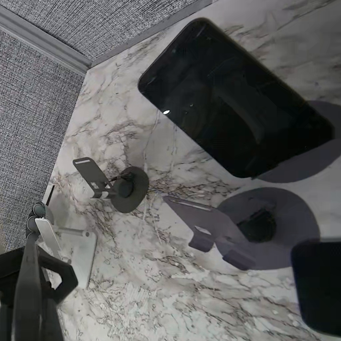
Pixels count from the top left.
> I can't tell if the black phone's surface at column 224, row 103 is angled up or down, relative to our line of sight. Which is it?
Down.
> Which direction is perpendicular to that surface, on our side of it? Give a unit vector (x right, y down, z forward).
x=-0.12, y=0.48, z=-0.87
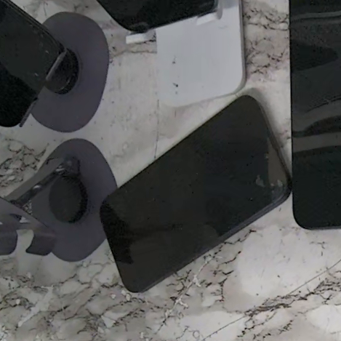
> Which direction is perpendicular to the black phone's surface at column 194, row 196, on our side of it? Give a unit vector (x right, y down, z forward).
x=-0.64, y=-0.21, z=-0.74
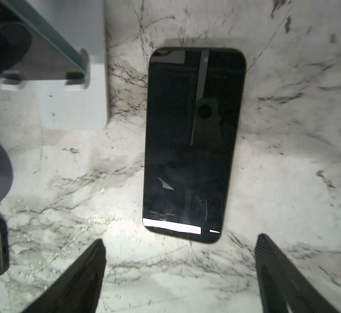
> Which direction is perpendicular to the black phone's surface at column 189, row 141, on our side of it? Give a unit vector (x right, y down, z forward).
x=-0.18, y=0.23, z=-0.96
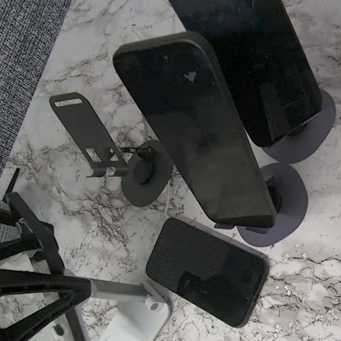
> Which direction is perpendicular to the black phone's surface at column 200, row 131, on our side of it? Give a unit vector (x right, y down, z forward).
x=-0.43, y=0.71, z=-0.56
